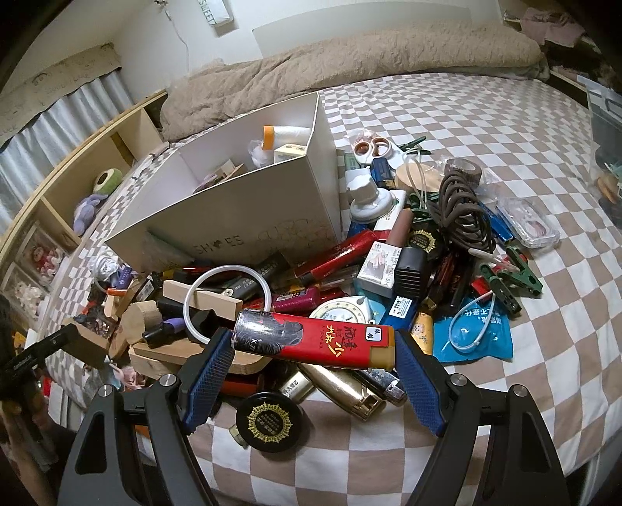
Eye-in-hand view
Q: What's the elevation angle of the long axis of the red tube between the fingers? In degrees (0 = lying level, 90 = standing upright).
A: 18°
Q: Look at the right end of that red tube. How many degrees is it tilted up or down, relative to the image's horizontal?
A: Down by 9°
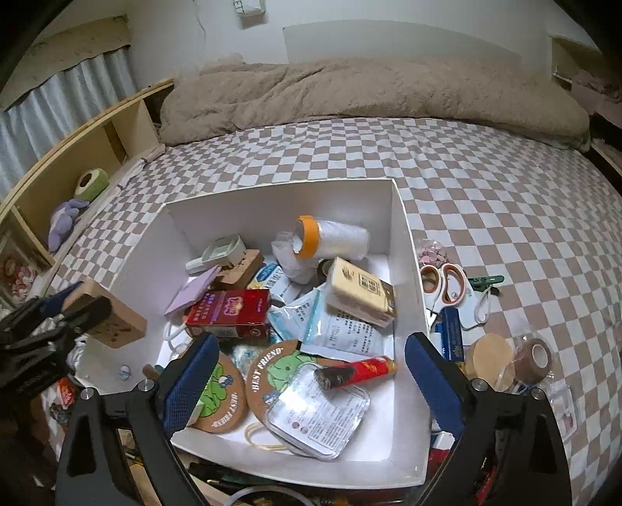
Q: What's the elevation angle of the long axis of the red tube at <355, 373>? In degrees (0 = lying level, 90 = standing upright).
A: 31°
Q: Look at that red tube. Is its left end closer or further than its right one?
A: Closer
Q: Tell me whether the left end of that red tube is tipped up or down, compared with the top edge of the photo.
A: Down
